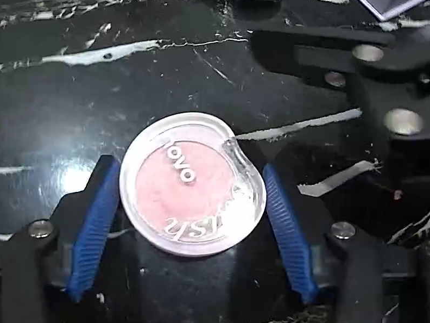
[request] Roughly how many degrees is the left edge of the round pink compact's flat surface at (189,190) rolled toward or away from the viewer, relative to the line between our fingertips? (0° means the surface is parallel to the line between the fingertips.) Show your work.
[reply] Normal (right, down, forward): [0.13, -0.33, -0.93]
Line between the fingertips: [1.00, -0.01, 0.09]
Result: 3° toward.
